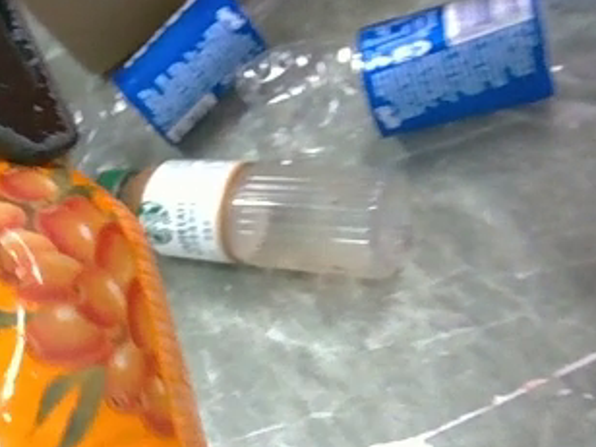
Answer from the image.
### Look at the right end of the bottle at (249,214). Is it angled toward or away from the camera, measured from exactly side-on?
Toward the camera.

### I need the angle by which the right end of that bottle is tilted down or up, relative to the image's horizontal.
Down by 8 degrees.

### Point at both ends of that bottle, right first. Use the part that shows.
(412,237) and (97,194)

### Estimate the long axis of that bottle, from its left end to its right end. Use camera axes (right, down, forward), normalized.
x=0.91, y=0.15, z=-0.38

